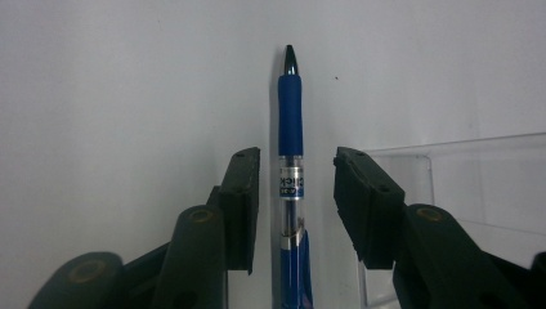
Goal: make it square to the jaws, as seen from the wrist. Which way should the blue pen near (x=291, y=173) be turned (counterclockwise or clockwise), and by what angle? turn it 1 degree CW
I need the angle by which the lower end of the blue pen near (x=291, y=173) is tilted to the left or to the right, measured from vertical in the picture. 1 degree right
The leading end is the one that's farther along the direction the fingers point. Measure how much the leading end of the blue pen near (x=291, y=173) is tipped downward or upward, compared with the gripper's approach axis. 69 degrees up
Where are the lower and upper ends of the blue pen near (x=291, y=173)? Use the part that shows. (x=294, y=308) and (x=289, y=45)
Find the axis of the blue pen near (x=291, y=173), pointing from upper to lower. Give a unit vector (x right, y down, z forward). x=0.02, y=1.00, z=-0.05
